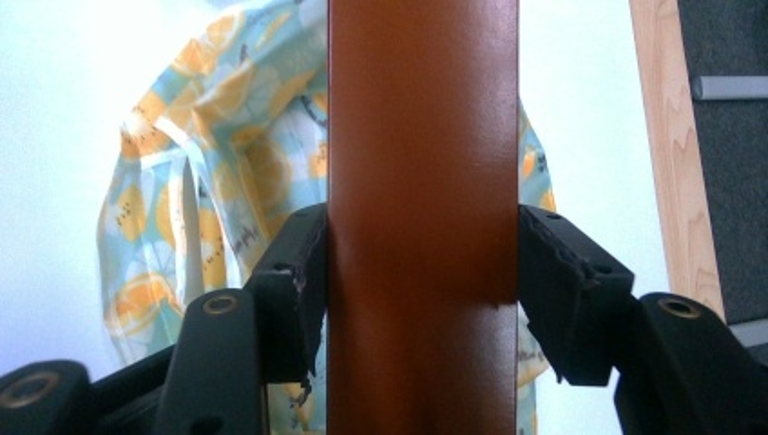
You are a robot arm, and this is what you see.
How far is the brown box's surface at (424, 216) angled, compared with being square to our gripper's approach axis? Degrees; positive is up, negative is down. 19
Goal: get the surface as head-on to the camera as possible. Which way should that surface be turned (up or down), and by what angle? Turn it down by 1 deg.
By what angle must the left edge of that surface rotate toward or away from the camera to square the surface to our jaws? Turn it away from the camera by 1 deg.
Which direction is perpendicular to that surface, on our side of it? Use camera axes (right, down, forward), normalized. (0.03, -0.02, -1.00)
